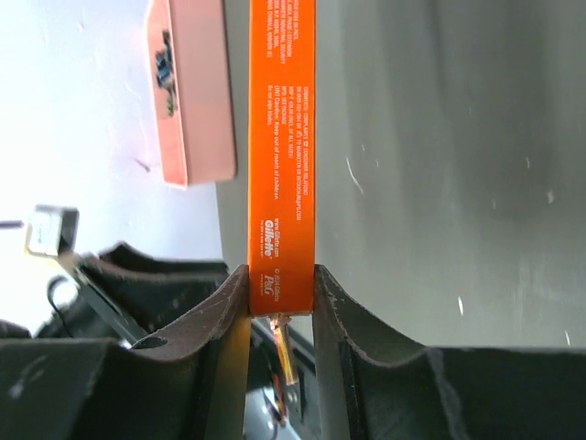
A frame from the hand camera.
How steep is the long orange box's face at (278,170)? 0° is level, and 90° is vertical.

65 degrees

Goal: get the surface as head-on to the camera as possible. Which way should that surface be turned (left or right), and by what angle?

0 degrees

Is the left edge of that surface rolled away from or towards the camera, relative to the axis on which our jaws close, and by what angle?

towards the camera by 2 degrees

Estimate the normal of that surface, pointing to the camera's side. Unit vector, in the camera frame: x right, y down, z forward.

(0.05, -0.01, -1.00)

